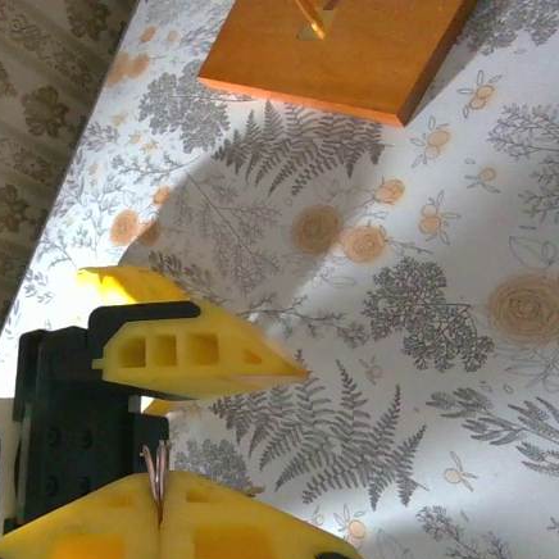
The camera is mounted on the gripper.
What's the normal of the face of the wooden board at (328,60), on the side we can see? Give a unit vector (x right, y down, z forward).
[-0.47, -0.26, -0.84]

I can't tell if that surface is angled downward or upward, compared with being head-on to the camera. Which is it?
upward

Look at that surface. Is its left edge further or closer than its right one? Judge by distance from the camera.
further

